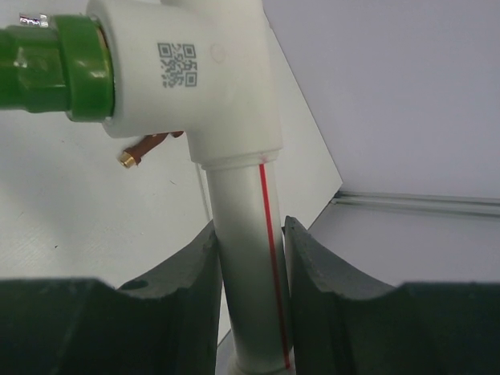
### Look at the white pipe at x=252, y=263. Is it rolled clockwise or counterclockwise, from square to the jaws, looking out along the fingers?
Counterclockwise.

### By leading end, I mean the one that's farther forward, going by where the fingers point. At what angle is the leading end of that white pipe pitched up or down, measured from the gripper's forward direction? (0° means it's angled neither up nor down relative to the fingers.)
Up by 45 deg.

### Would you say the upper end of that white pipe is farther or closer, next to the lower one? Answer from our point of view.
Closer.

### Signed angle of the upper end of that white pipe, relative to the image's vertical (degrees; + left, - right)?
8

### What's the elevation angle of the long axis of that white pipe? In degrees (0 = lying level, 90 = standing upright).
2 deg.

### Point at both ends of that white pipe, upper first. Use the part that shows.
x=239, y=167 and x=268, y=372

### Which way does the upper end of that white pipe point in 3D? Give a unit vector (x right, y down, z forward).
(-0.13, -0.99, -0.10)

